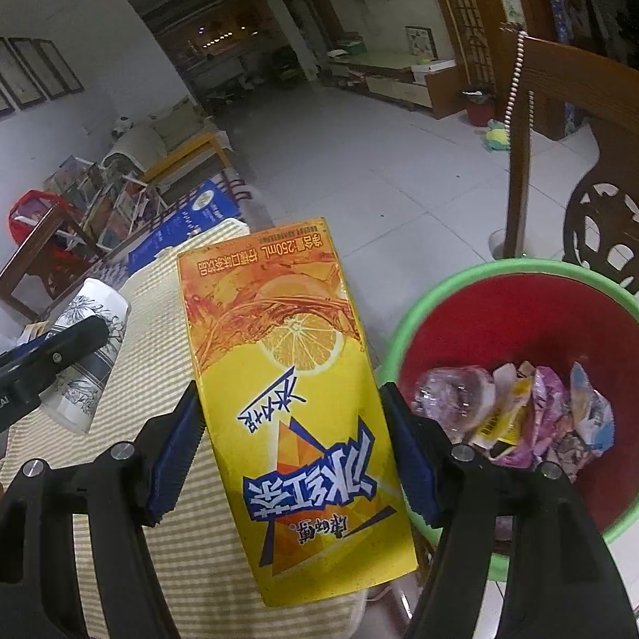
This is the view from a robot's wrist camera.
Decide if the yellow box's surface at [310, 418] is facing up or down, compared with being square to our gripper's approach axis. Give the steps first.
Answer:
Normal (right, down, forward): x=0.08, y=-0.27, z=-0.96
Fingers: x=-0.08, y=-0.29, z=0.95
Result: Up.
